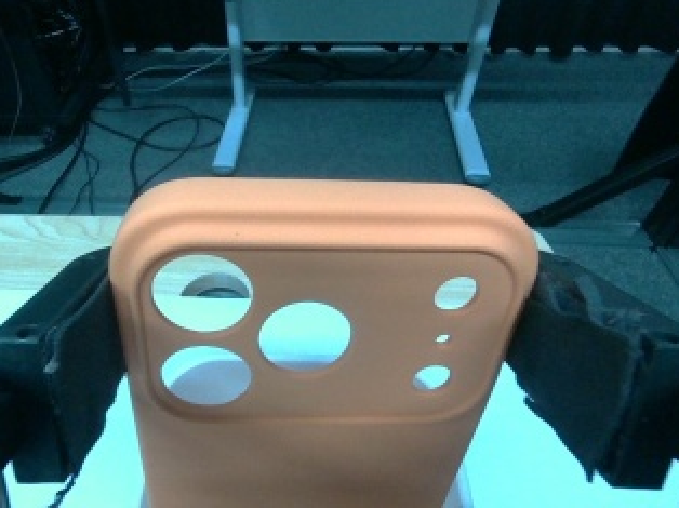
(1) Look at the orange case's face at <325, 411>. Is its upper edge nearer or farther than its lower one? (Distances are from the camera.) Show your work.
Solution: Normal (right, down, forward): [0.15, 0.46, -0.88]
Result: Nearer
